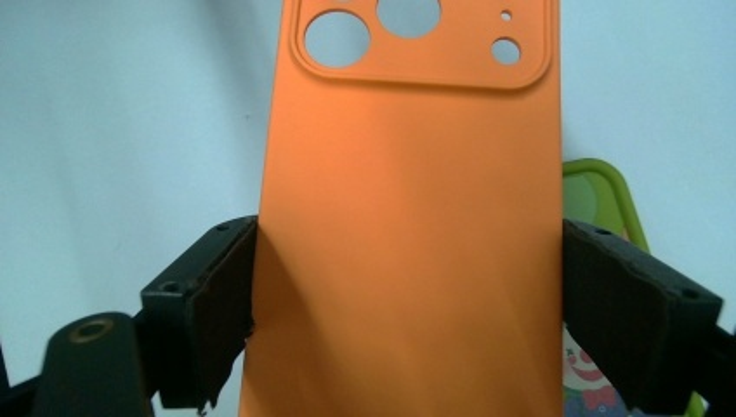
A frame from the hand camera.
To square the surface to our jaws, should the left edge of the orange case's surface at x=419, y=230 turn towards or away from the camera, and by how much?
turn it towards the camera by 2°

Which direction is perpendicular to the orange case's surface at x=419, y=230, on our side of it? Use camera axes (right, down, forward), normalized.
x=-0.02, y=-0.11, z=-0.99

